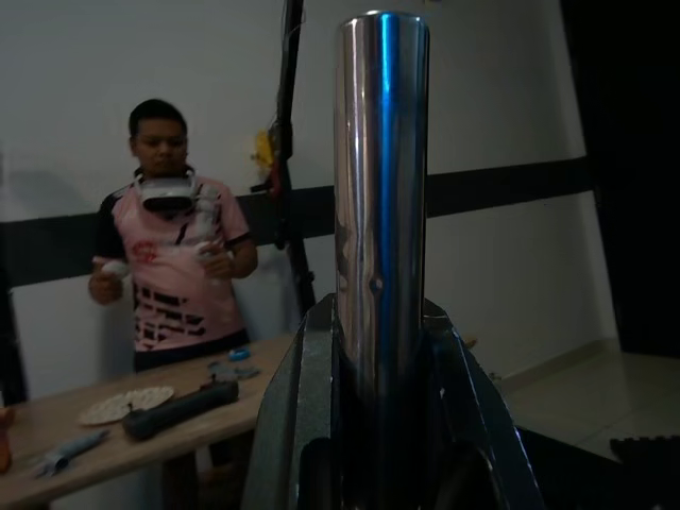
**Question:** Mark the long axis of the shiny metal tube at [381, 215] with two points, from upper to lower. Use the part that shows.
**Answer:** [385, 12] and [377, 402]

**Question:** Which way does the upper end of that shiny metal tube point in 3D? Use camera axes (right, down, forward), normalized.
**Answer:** [0.02, -1.00, -0.01]

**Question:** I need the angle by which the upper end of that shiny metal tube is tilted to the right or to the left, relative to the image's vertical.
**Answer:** Right by 1°.

